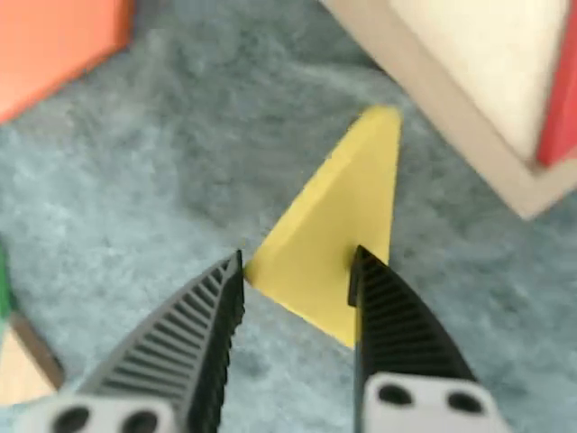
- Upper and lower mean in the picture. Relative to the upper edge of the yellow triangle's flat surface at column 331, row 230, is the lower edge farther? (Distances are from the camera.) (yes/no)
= Yes.
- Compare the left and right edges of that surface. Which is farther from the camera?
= The right edge.
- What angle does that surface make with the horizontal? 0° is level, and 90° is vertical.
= 32 degrees.
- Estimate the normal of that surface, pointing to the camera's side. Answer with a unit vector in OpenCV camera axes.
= x=0.50, y=0.31, z=-0.81
